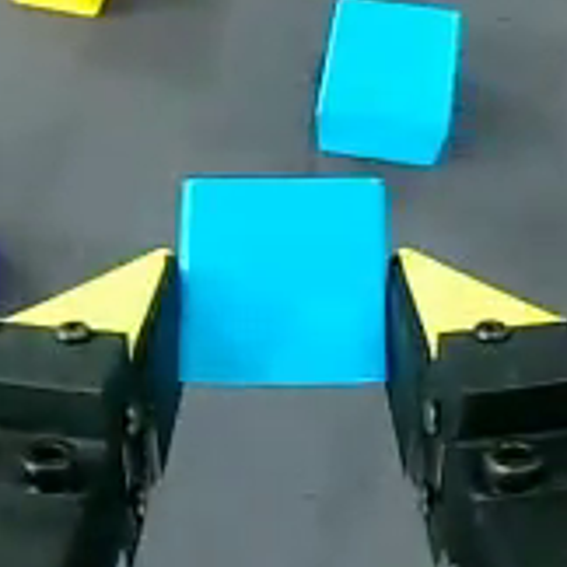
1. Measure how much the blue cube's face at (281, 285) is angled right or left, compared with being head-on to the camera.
2 degrees left
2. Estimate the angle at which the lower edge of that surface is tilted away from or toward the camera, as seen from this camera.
3 degrees toward the camera
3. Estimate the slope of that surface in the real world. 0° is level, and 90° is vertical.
5 degrees
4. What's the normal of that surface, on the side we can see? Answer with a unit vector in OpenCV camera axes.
(-0.03, -0.05, -1.00)
